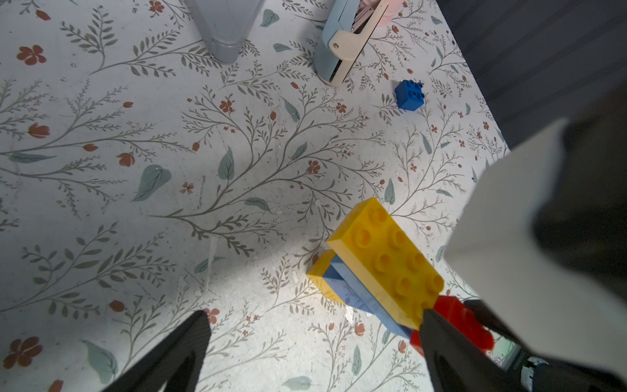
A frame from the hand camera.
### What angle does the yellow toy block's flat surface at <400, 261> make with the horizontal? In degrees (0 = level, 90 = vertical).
6°

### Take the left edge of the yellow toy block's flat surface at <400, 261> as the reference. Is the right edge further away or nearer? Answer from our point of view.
further away

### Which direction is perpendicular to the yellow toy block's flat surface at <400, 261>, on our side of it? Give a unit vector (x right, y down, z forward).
[0.29, -0.23, -0.93]

